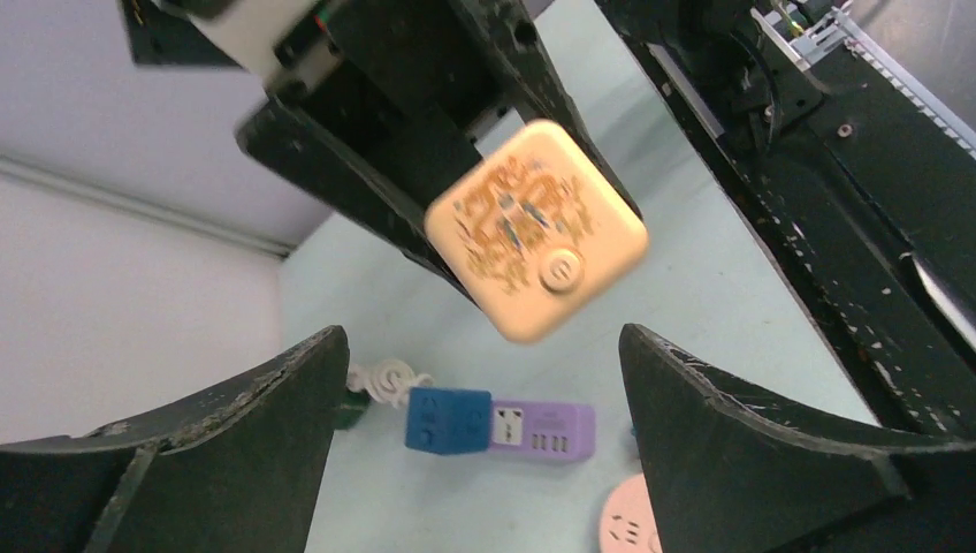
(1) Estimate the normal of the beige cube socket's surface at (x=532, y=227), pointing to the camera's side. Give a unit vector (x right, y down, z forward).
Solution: [-0.22, -0.03, -0.97]
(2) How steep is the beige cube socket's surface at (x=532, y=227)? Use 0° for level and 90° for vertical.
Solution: 31 deg.
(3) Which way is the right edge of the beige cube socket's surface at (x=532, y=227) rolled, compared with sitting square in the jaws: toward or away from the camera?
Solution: Toward.
